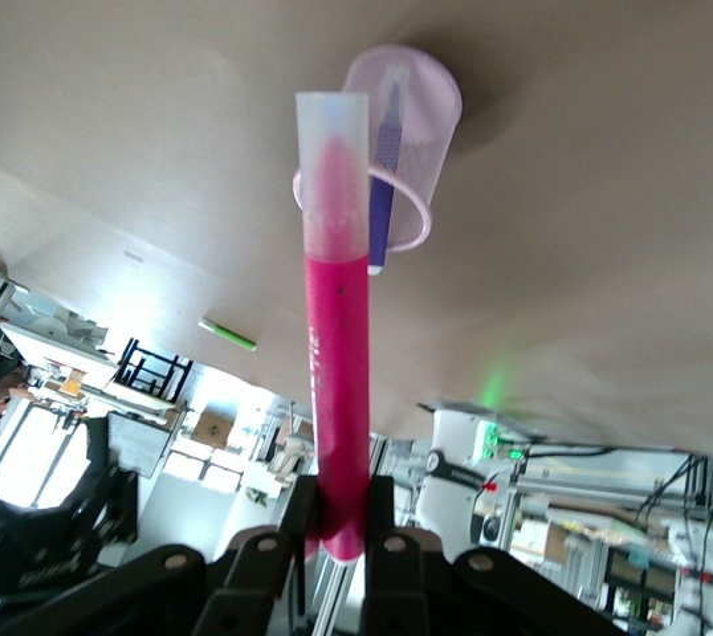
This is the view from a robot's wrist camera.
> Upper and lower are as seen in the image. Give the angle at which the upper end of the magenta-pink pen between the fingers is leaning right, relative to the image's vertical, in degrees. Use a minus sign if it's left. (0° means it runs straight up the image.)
-2
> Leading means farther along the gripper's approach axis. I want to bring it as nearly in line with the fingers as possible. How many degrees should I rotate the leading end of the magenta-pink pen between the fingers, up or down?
turn it 74 deg up
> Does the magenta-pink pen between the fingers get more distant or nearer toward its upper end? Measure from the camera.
nearer
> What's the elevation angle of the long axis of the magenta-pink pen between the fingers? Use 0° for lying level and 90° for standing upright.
43 deg
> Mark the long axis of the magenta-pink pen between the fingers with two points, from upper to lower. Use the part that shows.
(332, 93) and (346, 561)
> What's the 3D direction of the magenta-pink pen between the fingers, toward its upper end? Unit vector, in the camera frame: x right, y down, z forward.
[-0.01, -0.92, -0.38]
